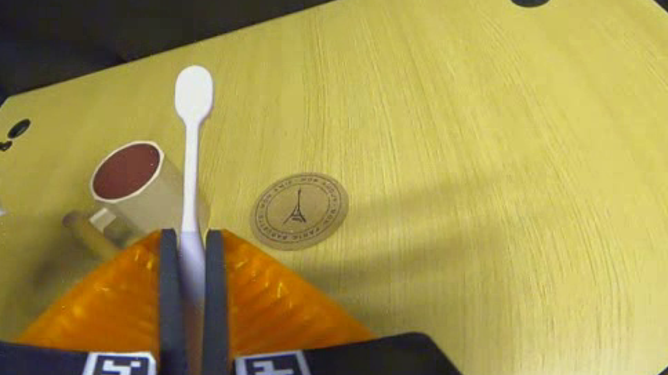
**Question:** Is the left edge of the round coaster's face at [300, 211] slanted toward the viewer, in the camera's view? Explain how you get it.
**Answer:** Normal (right, down, forward): (-0.26, -0.53, -0.81)
Result: No.

